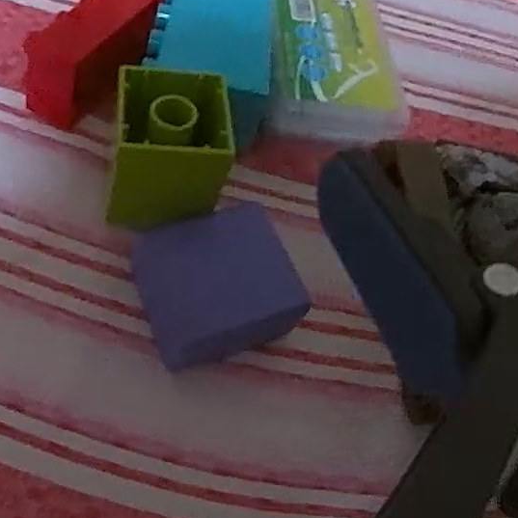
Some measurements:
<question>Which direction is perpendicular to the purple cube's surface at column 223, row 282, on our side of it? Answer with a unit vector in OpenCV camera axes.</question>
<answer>[0.26, -0.47, -0.84]</answer>
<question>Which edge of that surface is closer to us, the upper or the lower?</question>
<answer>The lower edge</answer>
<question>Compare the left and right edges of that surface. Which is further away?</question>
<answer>The right edge</answer>
